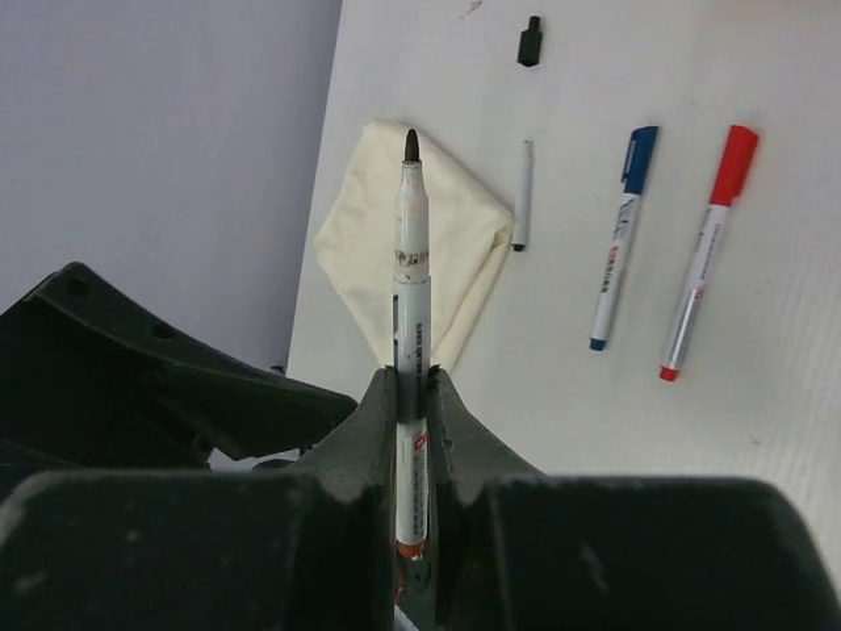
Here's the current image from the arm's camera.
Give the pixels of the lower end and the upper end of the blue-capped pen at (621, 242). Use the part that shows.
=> (597, 350) and (646, 125)
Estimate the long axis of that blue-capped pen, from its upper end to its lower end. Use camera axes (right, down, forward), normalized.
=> (-0.17, 0.98, 0.13)
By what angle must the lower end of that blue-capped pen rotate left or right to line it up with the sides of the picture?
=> Turn it right by 12°
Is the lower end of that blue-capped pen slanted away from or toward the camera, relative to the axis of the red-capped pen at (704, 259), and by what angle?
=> Toward by 3°
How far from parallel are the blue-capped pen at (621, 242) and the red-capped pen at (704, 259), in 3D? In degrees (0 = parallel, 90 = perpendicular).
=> 5°
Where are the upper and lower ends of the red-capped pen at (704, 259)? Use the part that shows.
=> (747, 126) and (664, 379)
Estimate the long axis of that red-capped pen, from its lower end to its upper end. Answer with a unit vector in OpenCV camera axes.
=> (0.21, -0.96, -0.20)
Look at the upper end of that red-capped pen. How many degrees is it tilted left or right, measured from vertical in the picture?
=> Right by 18°
